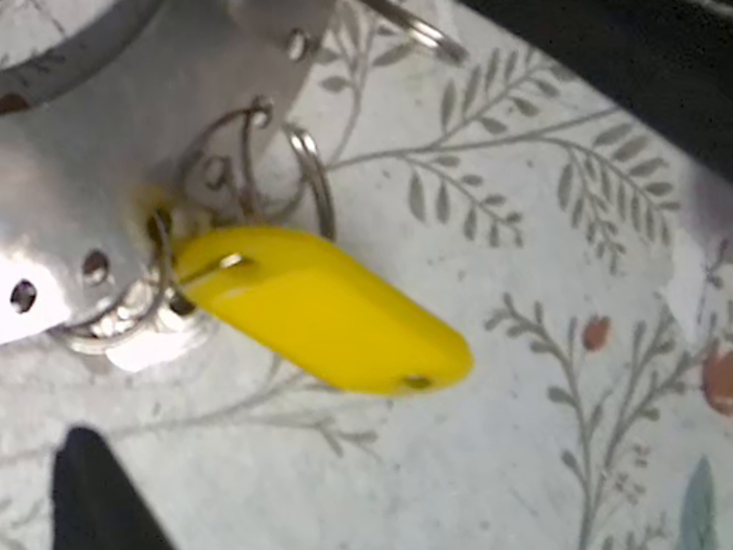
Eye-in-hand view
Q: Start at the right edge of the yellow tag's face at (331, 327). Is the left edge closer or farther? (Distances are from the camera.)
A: closer
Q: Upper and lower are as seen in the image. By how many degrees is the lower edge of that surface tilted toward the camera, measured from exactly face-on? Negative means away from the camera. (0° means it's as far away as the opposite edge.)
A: -56
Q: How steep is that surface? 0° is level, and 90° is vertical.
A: 47 deg
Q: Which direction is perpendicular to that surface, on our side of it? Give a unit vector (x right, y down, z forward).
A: x=0.18, y=0.79, z=-0.58
